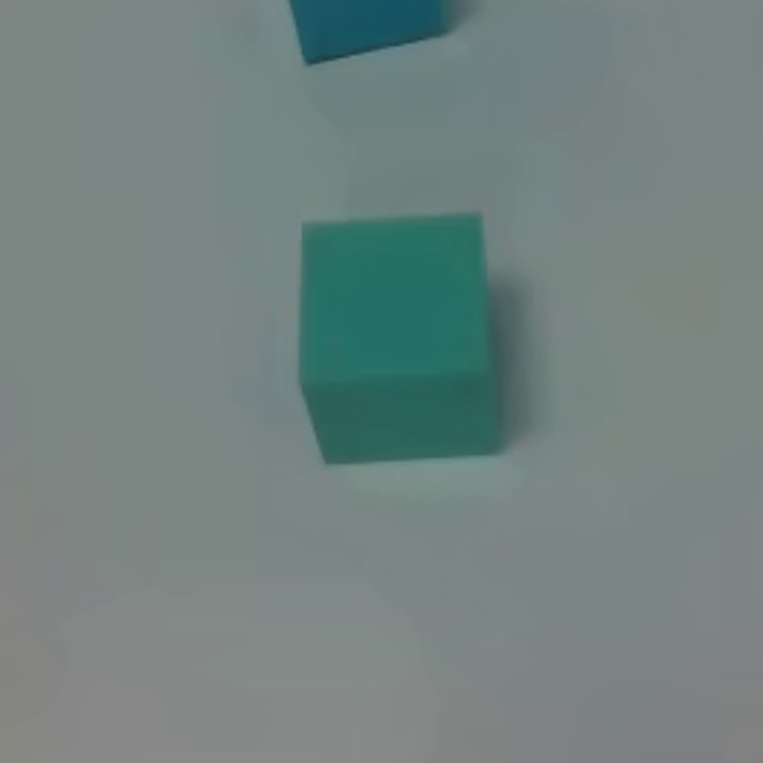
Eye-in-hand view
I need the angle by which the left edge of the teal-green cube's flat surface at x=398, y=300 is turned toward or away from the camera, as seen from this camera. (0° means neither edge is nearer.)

Away from the camera by 6°

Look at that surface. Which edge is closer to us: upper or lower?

The lower edge

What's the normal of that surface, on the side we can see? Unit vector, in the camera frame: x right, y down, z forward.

x=-0.10, y=-0.49, z=-0.87

